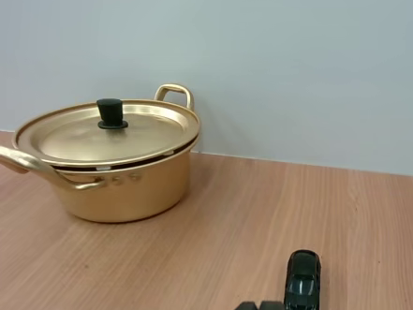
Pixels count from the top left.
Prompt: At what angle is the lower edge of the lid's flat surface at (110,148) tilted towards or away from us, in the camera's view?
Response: 68 degrees towards us

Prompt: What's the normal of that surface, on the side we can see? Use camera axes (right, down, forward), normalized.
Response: x=-0.07, y=-0.91, z=-0.41

